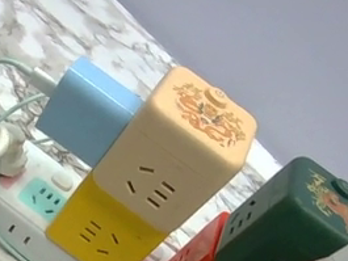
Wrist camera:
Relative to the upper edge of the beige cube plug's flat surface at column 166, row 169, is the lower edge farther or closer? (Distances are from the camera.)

Farther.

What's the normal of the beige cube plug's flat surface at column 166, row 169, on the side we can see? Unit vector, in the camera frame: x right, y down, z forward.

(-0.23, 0.42, -0.88)

